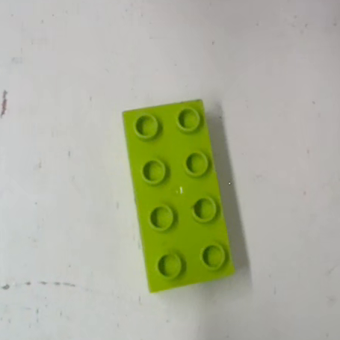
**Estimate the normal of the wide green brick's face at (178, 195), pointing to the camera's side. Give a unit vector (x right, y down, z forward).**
(0.06, -0.14, -0.99)

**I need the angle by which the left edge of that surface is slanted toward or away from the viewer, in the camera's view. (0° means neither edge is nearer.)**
Toward by 4°.

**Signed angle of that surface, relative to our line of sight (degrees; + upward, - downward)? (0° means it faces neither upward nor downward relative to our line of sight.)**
6

